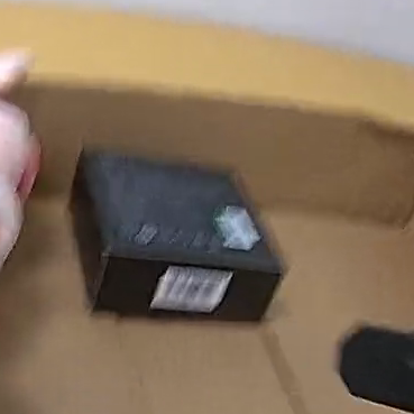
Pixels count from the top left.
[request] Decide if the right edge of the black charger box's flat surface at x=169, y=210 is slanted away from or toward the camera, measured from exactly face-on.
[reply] Away from the camera
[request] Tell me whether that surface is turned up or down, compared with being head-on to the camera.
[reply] Up
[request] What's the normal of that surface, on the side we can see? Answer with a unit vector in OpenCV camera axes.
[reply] (0.31, -0.81, -0.50)
